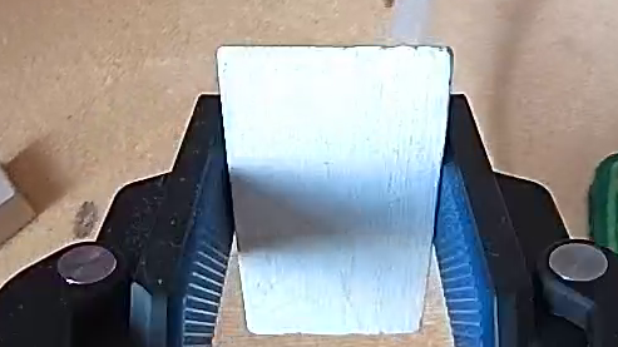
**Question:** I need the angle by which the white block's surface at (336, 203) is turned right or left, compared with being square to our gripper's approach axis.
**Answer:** 0 degrees

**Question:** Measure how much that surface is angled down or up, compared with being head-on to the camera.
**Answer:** down by 38 degrees

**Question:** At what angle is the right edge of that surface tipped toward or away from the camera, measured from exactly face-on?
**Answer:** toward by 1 degree

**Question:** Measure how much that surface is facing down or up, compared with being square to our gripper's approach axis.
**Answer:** down by 2 degrees

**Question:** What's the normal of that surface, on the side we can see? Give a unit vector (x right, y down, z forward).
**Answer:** (-0.04, 0.58, -0.81)

